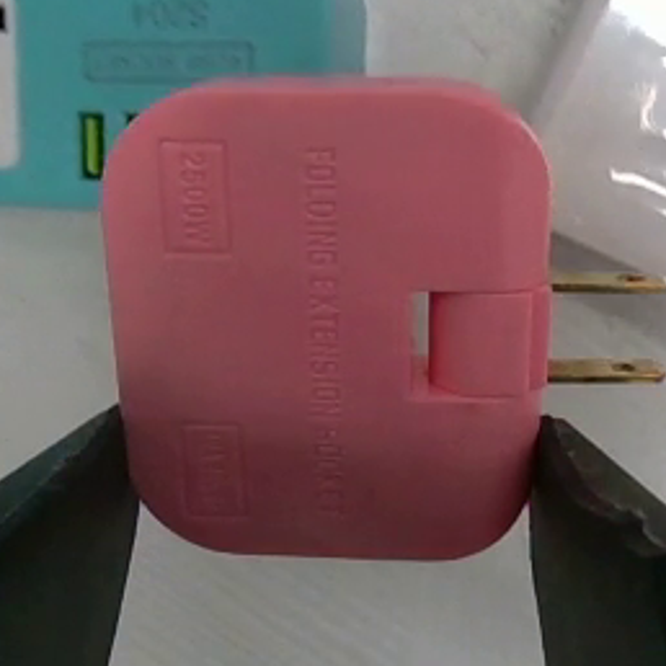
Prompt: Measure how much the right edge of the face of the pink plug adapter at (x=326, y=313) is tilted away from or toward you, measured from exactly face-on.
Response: 6 degrees toward

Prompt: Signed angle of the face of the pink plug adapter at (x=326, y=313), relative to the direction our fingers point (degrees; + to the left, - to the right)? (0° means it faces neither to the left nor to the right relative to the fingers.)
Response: 4

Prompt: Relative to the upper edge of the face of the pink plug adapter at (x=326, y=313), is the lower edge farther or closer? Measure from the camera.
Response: farther

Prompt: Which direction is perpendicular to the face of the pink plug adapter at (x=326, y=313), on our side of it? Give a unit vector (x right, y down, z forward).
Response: [-0.10, 0.31, -0.95]

